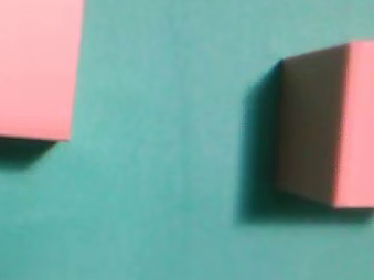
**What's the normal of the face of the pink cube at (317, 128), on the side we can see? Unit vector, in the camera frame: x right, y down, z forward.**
[-0.96, -0.02, -0.28]

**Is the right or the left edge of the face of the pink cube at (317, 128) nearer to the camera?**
The right edge

